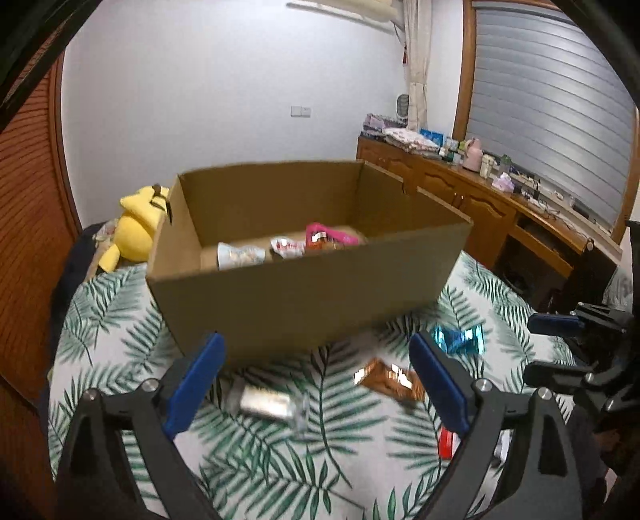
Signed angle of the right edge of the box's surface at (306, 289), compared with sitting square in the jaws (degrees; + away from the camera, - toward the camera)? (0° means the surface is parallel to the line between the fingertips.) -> 24
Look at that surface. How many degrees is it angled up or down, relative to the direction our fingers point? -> 27 deg down
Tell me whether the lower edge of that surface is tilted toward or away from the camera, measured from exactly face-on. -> Away from the camera
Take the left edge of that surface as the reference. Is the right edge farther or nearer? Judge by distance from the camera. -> Farther
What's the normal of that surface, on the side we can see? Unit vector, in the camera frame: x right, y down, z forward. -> (0.41, 0.60, -0.69)
